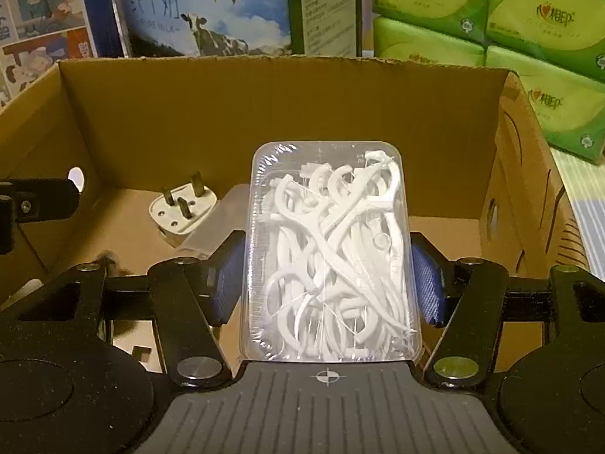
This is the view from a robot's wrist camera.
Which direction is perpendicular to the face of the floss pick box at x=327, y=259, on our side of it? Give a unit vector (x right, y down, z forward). (-0.02, -0.51, -0.86)
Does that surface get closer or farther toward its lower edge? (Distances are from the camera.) closer
